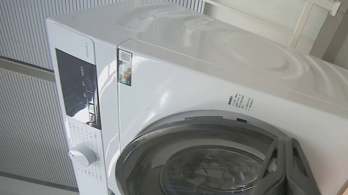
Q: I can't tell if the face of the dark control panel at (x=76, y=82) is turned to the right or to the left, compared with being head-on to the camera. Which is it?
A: to the left
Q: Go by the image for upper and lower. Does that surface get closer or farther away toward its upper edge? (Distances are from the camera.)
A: closer
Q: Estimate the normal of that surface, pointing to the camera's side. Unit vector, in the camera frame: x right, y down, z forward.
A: (-0.44, 0.44, -0.79)
